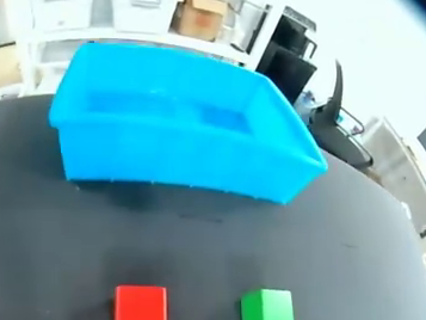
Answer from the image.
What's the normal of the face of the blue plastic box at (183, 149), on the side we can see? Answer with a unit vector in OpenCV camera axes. [0.15, 0.74, -0.66]
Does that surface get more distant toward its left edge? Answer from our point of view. nope
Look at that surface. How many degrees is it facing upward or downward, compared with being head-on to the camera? 45 degrees downward
